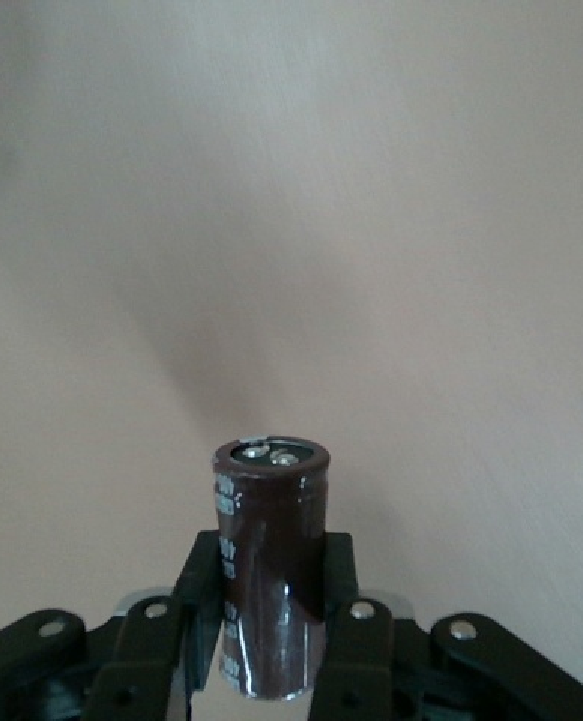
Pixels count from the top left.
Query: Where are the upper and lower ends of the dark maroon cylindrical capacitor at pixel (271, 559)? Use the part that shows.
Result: (263, 436) and (279, 699)
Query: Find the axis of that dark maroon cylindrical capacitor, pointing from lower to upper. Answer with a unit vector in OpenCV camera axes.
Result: [-0.05, -0.99, -0.16]
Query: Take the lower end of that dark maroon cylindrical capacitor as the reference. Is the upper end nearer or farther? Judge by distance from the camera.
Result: nearer
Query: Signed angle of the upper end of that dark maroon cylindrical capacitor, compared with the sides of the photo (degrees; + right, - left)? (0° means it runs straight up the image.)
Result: -3
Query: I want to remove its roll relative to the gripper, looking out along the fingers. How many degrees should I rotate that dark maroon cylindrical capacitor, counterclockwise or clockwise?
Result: turn it 1 degree clockwise
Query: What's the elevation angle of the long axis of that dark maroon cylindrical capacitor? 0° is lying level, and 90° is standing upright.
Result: 2 degrees
